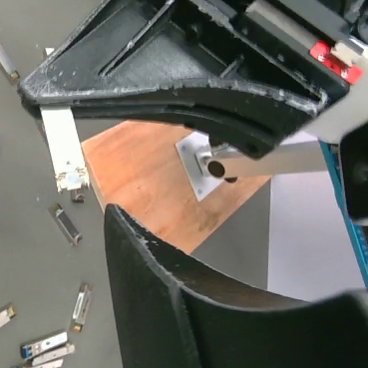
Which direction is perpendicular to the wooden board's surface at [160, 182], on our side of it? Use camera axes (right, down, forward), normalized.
[0.78, -0.12, -0.61]
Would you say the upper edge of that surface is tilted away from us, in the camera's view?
yes
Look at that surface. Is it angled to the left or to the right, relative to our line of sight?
to the right
